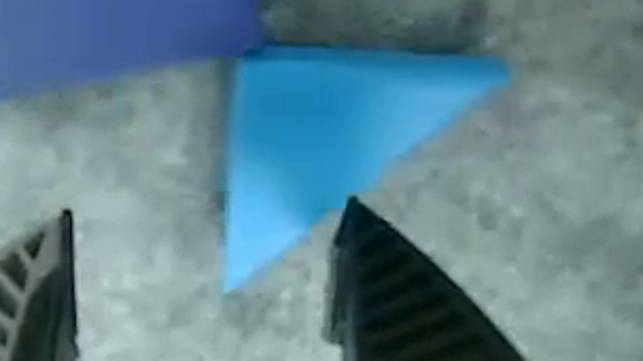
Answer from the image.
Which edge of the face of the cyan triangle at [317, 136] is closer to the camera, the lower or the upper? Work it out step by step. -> Normal (right, down, forward): [0.05, 0.44, -0.90]
Result: the upper edge
